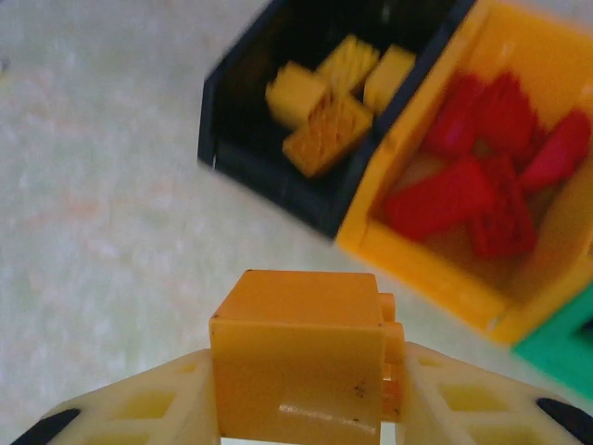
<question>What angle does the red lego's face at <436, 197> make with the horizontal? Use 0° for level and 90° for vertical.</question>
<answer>20 degrees.</answer>
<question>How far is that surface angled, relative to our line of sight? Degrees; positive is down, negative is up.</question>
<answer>-11</answer>
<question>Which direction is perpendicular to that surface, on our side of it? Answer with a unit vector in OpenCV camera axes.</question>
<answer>x=-0.43, y=-0.14, z=-0.89</answer>
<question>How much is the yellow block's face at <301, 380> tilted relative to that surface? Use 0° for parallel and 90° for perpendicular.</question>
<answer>28 degrees.</answer>
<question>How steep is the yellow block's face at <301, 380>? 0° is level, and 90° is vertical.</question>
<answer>30 degrees.</answer>
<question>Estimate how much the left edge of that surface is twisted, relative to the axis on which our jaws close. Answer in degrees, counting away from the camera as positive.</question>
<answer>7</answer>
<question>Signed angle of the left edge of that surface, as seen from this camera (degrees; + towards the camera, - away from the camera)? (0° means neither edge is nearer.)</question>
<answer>-8</answer>
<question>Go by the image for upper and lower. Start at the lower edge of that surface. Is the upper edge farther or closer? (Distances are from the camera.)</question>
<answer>Closer.</answer>
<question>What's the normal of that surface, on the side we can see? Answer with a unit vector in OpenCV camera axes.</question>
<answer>x=-0.13, y=0.24, z=-0.96</answer>
